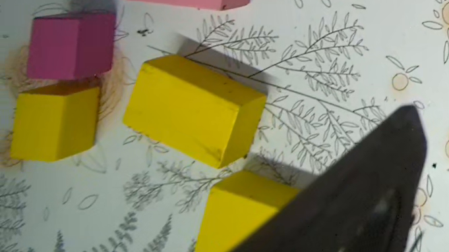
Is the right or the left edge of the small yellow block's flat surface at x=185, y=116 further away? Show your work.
Normal (right, down, forward): [-0.73, 0.25, -0.63]
Result: left
